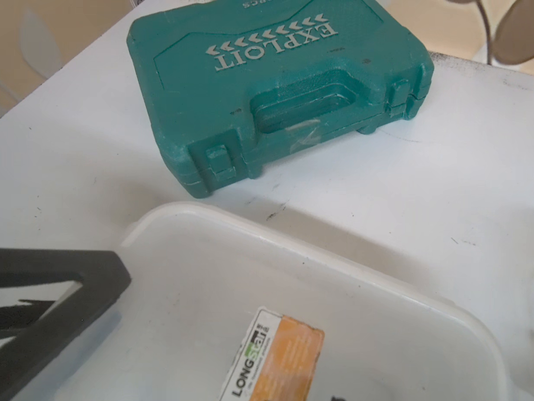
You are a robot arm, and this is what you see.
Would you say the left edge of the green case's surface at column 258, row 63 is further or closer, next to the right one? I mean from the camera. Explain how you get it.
Normal (right, down, forward): x=-0.09, y=-0.59, z=-0.80
Result: Further.
